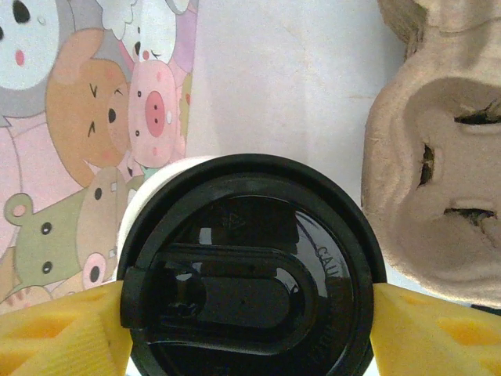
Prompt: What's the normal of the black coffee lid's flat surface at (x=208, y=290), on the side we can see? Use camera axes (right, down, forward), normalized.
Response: x=0.01, y=-0.08, z=-1.00

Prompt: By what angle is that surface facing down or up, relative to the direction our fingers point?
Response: Up by 32°

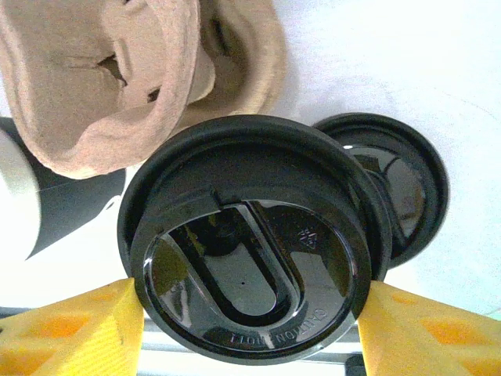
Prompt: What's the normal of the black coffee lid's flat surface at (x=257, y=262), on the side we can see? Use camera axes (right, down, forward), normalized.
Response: x=-0.03, y=0.41, z=-0.91

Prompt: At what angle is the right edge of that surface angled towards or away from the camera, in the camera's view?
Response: Towards the camera by 1°

